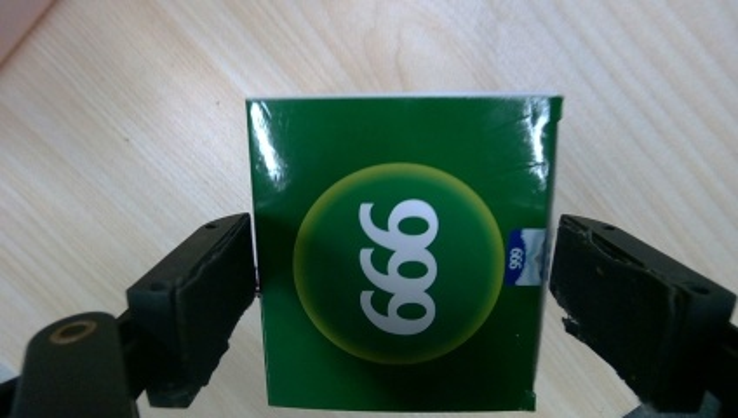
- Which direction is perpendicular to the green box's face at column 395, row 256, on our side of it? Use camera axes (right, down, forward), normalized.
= (-0.05, 0.21, -0.98)
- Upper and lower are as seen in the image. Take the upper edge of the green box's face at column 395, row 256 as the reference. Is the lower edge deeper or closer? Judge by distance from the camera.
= deeper
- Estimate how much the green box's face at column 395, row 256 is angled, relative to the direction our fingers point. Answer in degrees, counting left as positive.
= 3
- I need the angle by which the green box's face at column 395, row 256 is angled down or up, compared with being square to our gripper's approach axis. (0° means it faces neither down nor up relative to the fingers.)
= 6° up
